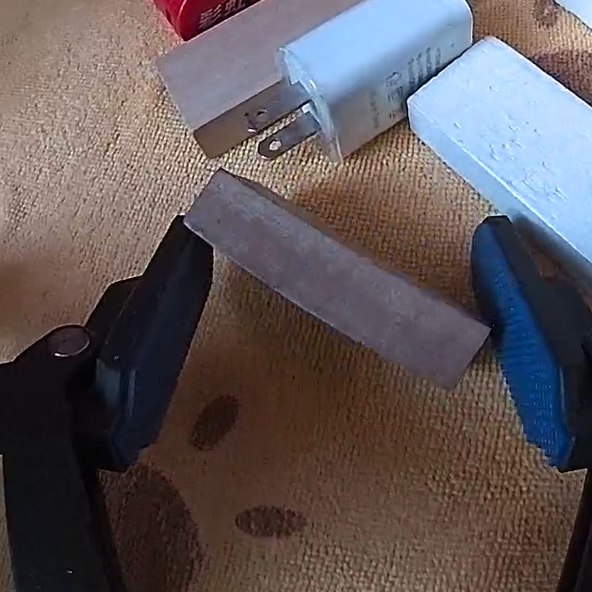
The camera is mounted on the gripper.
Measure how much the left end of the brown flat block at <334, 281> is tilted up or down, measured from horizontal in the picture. Up by 32 deg
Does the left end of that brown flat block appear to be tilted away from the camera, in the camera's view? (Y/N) Y
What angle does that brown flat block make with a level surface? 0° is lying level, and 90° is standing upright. 7 deg
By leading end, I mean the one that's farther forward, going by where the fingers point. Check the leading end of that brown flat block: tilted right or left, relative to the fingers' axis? Left
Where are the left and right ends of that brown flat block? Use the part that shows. <201, 190> and <473, 363>
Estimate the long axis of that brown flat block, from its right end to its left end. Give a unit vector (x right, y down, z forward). (-0.80, -0.55, 0.23)
